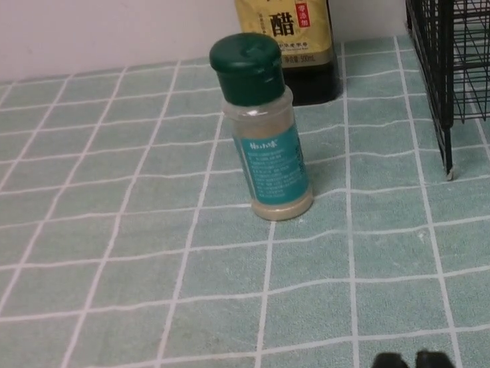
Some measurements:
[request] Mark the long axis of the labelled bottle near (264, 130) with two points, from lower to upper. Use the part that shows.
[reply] (286, 219) and (240, 33)
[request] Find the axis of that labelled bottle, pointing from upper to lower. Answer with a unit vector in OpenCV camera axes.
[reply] x=0.21, y=0.80, z=0.57
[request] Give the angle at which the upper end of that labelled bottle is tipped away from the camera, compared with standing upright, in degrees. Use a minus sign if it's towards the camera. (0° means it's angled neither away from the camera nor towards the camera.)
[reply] 0
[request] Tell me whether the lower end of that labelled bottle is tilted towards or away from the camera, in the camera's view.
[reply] Away from the camera
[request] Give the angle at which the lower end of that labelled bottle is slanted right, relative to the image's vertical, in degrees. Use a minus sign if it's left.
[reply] 14
